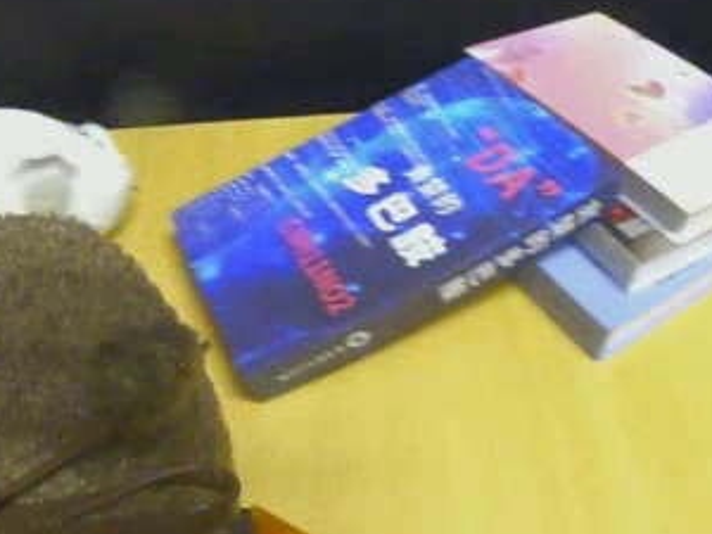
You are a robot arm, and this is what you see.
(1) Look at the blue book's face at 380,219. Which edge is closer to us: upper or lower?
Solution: the lower edge
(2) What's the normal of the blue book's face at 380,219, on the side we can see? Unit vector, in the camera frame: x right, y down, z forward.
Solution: (-0.24, -0.58, -0.78)
